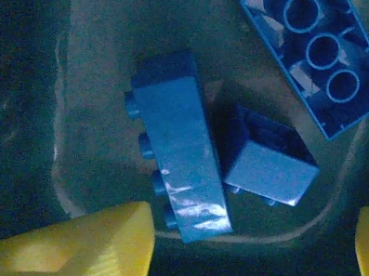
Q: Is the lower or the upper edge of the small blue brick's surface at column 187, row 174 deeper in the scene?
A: The lower edge
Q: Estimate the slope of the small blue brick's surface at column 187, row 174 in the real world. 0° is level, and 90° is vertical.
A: 0°
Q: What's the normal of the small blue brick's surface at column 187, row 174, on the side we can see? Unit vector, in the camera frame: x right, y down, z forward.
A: (0.02, 0.48, -0.88)
